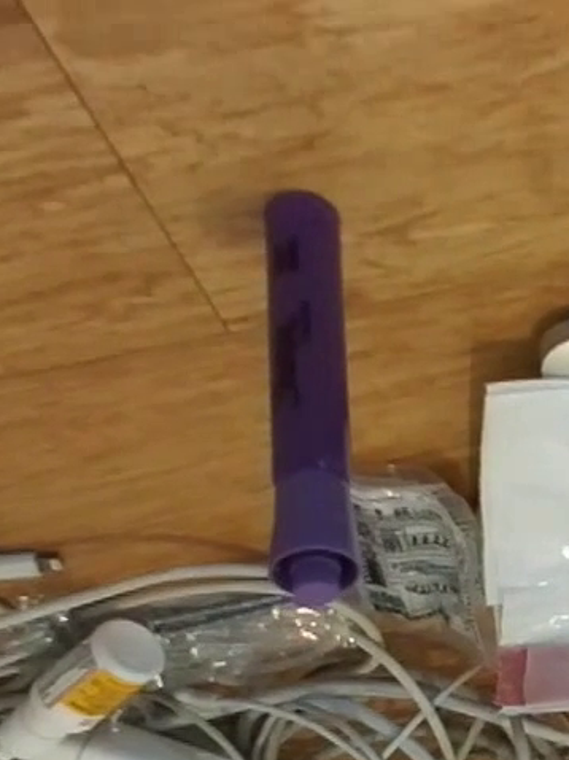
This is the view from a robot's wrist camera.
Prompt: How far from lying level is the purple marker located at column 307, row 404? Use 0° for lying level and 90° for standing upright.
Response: 88°

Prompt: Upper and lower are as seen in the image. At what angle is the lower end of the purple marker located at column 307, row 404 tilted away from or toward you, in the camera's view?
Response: toward by 44°

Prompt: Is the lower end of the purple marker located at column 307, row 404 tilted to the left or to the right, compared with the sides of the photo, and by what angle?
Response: right by 1°

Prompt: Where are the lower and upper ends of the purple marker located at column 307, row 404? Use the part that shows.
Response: column 313, row 606 and column 302, row 191

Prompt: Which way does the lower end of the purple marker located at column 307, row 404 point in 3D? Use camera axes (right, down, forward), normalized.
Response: x=-0.02, y=0.72, z=-0.69

